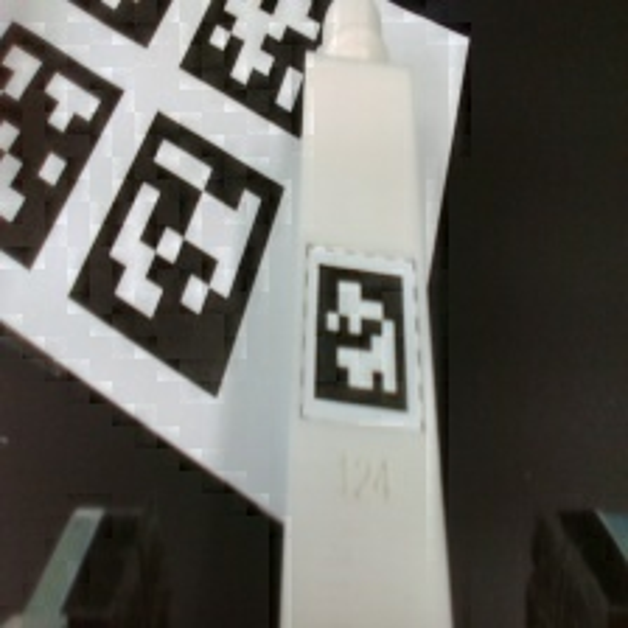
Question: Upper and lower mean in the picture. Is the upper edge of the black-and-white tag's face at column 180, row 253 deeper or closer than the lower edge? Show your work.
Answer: Normal (right, down, forward): (0.06, -0.54, -0.84)
Result: deeper

